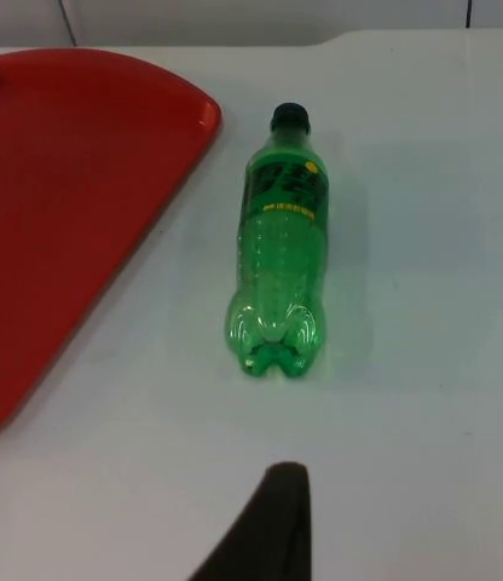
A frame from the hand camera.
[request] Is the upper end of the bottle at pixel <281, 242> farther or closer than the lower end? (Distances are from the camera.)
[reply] Farther.
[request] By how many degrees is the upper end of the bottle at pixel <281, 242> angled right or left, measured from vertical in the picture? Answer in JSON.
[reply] {"direction": "right", "degrees": 3}
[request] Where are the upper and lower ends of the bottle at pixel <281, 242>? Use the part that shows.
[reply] <289, 103> and <274, 376>
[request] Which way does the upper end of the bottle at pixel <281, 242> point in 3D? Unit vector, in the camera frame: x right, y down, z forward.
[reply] (0.07, -0.82, 0.57)
